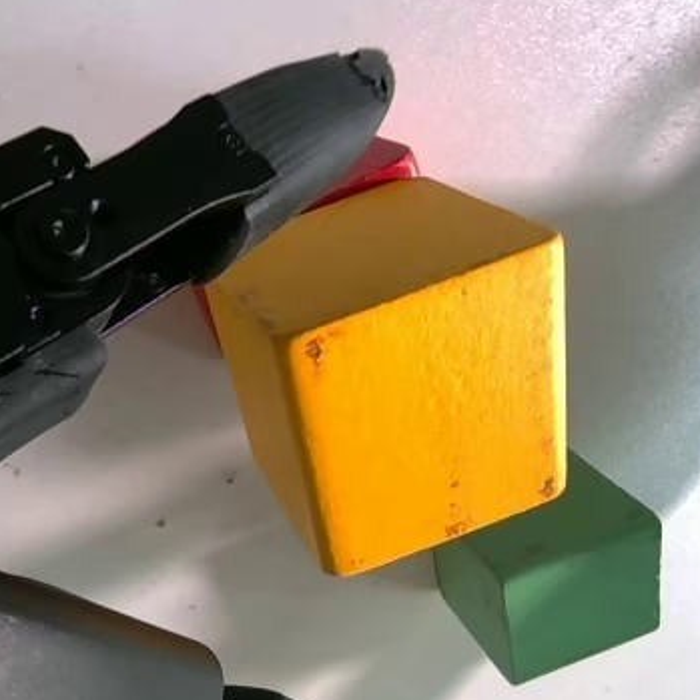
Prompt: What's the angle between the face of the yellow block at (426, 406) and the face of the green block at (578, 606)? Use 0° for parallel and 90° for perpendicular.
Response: 3°.

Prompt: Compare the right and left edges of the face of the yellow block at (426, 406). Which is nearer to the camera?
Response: Left.

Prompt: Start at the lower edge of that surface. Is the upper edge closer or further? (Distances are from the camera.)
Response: Closer.

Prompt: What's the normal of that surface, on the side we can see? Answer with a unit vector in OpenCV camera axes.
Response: [0.40, 0.34, -0.85]

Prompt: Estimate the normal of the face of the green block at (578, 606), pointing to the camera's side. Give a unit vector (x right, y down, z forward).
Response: [0.36, 0.34, -0.87]

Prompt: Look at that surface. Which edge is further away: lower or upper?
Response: Lower.

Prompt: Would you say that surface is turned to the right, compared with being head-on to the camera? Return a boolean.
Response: True

